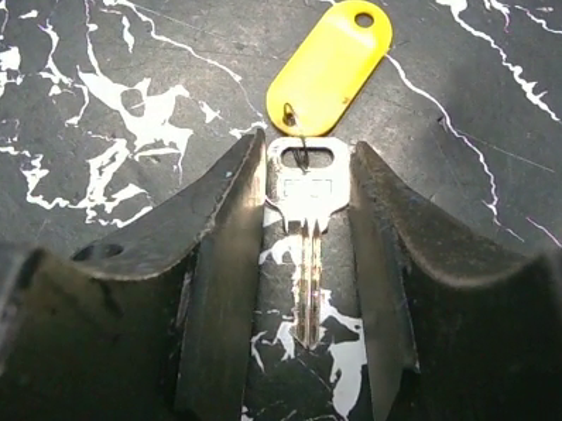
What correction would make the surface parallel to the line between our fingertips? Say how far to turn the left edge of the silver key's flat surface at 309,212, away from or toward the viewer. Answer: 0 degrees
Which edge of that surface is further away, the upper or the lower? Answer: upper
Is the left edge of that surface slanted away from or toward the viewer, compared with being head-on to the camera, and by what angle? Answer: away by 1 degree
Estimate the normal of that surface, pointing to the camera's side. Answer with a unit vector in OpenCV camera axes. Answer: (-0.06, -0.15, -0.99)
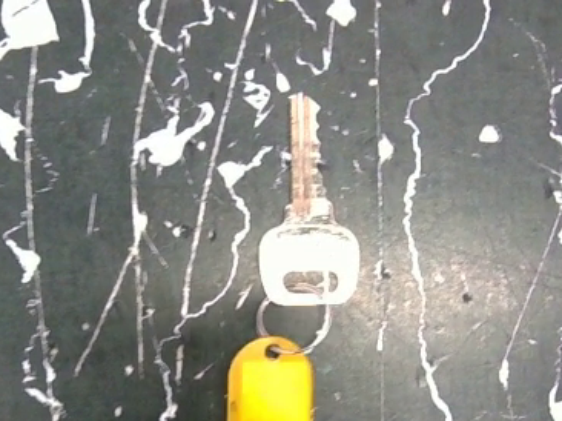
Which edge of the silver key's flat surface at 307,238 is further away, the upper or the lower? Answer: upper
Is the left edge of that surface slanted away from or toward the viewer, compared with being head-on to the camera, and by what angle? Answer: toward by 5 degrees
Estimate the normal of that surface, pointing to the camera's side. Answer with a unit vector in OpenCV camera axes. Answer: (0.04, -0.20, -0.98)
